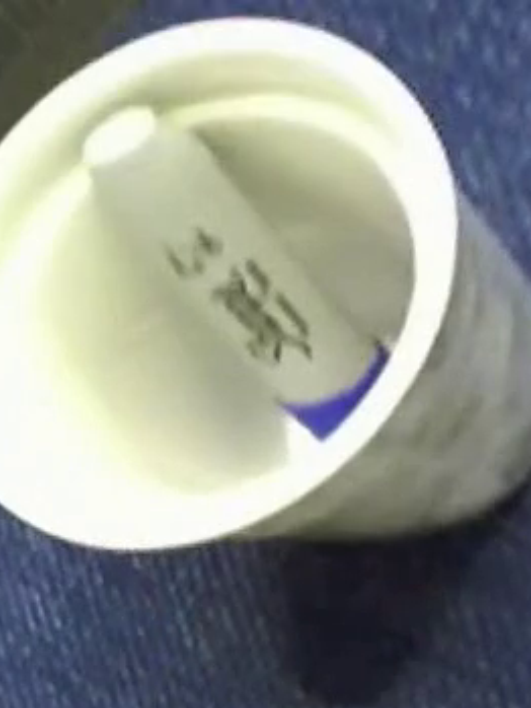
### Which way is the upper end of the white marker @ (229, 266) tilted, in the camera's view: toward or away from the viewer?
toward

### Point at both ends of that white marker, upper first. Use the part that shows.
(100, 124) and (360, 411)

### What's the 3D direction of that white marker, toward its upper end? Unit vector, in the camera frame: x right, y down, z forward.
[-0.61, -0.72, -0.34]

